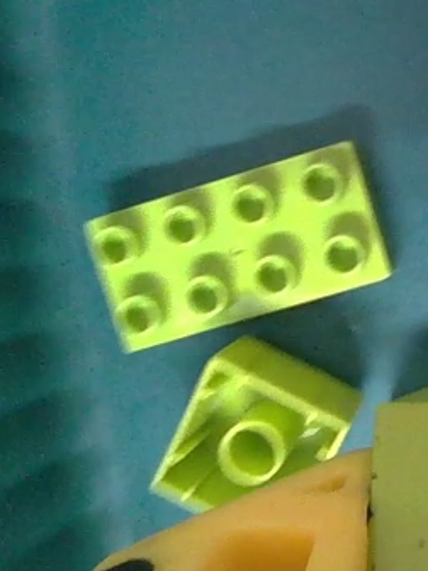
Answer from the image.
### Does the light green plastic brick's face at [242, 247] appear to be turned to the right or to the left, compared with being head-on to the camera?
Left.

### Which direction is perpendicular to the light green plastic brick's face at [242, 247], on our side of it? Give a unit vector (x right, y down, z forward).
(-0.41, 0.13, -0.90)

